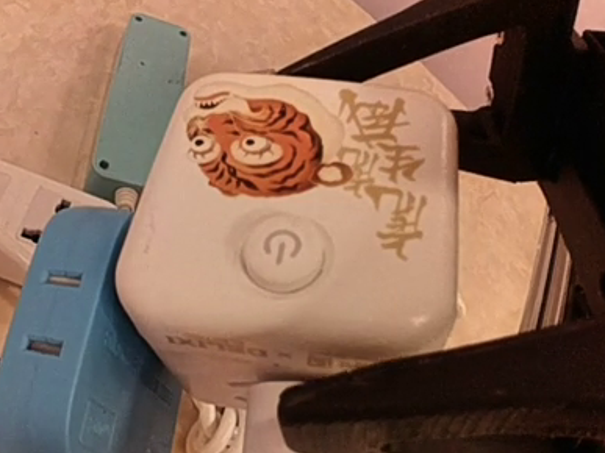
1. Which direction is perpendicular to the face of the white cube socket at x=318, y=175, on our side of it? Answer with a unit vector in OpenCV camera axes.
x=-0.03, y=-0.53, z=-0.85
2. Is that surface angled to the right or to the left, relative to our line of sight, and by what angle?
0°
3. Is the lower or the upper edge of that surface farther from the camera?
Upper
